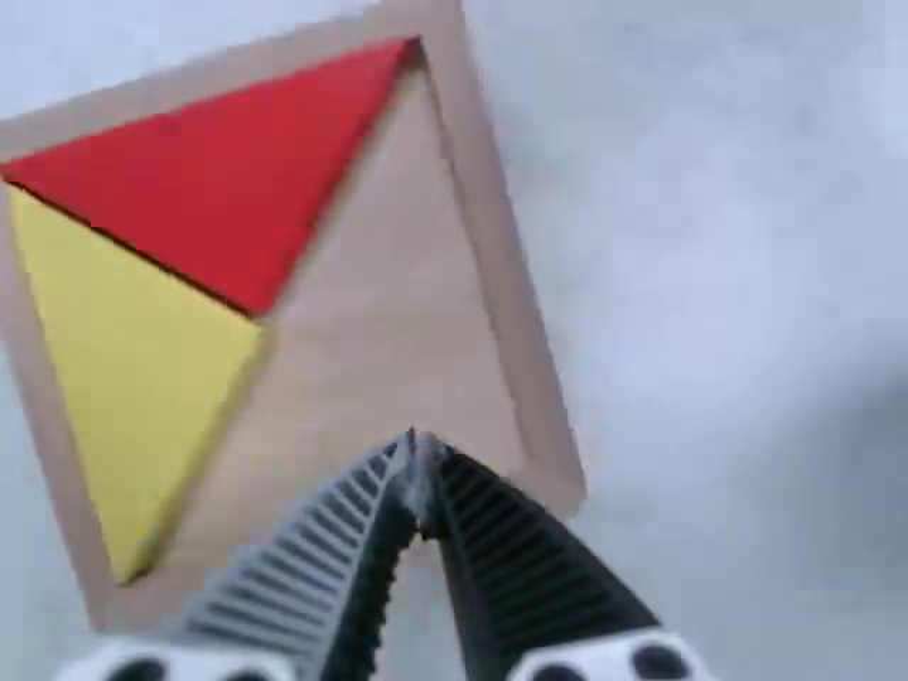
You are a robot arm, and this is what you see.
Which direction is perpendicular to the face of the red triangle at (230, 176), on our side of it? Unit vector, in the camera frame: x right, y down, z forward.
x=-0.04, y=0.05, z=-1.00
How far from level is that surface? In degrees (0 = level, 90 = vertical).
1 degree.
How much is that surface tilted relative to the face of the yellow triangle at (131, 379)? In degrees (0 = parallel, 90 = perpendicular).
0 degrees.
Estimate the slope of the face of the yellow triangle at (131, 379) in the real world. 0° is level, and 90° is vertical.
1 degree.
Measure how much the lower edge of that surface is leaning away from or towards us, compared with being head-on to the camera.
7 degrees away.
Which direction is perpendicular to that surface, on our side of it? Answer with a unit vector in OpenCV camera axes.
x=-0.04, y=0.05, z=-1.00
